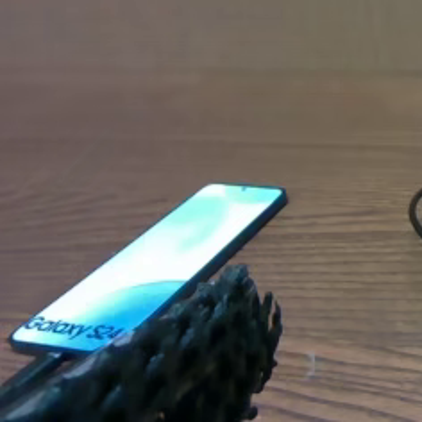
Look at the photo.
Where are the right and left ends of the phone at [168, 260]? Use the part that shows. [276, 182] and [26, 361]
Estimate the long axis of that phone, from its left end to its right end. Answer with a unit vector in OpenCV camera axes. x=0.71, y=-0.54, z=0.45
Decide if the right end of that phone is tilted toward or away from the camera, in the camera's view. away from the camera
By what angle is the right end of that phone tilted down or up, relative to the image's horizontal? up by 36 degrees
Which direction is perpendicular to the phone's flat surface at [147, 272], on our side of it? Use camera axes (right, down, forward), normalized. x=-0.31, y=-0.82, z=-0.49
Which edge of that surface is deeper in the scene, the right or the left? the left edge
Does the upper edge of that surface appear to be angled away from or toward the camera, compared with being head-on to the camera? away from the camera
